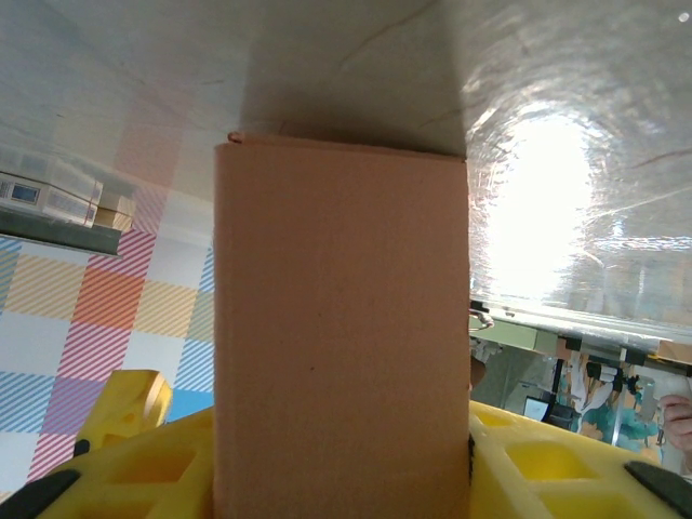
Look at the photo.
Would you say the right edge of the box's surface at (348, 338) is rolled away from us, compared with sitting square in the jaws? yes
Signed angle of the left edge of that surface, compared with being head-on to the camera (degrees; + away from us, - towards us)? -13
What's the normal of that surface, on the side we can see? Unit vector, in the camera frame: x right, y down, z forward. [0.22, -0.01, -0.97]
